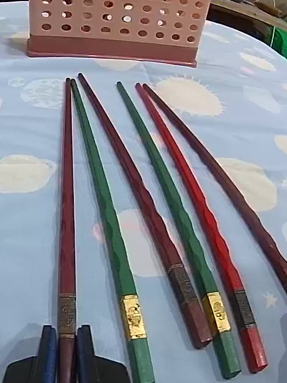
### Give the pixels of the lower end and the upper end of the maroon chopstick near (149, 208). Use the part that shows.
(204, 346) and (80, 76)

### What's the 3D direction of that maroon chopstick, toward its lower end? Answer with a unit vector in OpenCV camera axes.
(0.34, 0.71, -0.62)

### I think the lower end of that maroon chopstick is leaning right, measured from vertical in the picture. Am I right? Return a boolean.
True

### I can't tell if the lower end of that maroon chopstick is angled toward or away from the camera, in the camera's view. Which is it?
Toward

